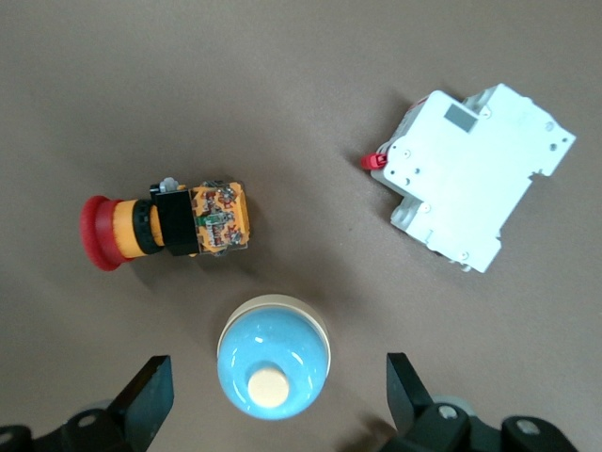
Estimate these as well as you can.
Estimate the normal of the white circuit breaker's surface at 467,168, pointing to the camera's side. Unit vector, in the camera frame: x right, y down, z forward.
x=-0.02, y=0.14, z=-0.99

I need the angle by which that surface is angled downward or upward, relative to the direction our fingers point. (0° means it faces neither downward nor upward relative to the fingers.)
Down by 2 deg

